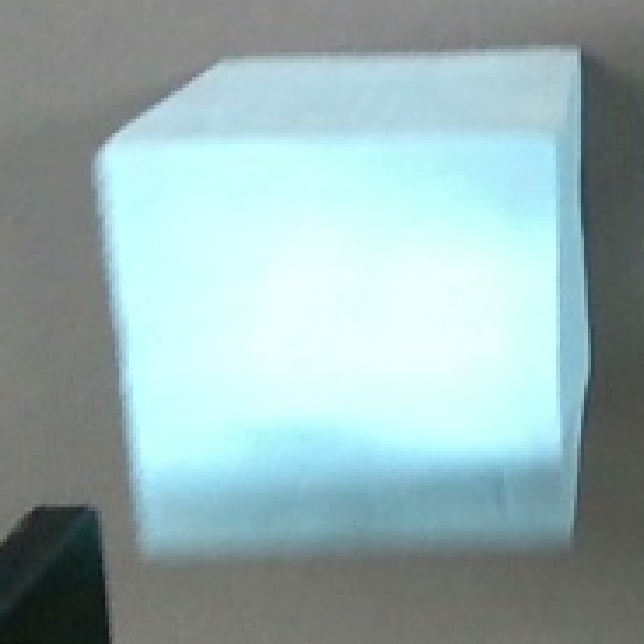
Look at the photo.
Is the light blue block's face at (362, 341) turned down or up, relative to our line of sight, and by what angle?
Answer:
Down by 22°
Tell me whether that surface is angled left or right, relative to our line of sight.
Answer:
Left
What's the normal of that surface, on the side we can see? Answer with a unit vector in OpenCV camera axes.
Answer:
(-0.22, 0.35, -0.91)
